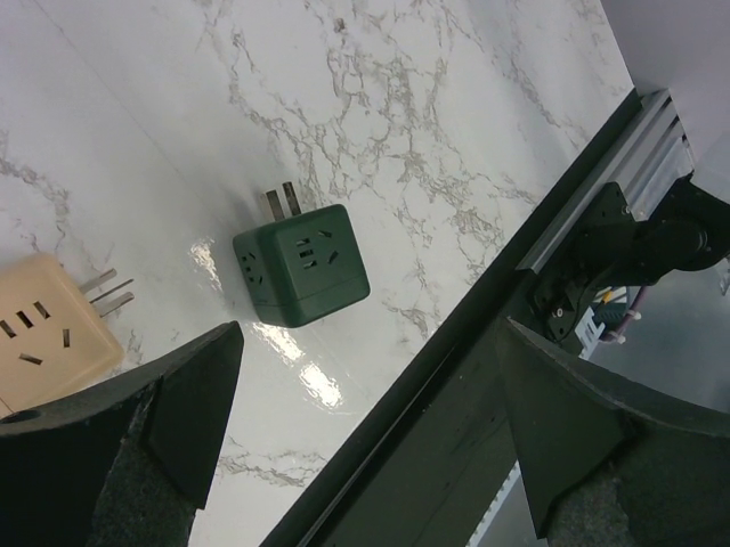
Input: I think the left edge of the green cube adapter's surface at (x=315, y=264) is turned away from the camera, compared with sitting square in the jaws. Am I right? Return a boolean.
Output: False
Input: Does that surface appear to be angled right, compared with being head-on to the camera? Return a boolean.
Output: True
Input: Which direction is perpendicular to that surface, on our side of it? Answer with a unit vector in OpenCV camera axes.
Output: (0.54, -0.04, -0.84)
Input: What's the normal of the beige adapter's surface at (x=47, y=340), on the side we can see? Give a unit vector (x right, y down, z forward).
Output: (0.56, -0.05, -0.83)
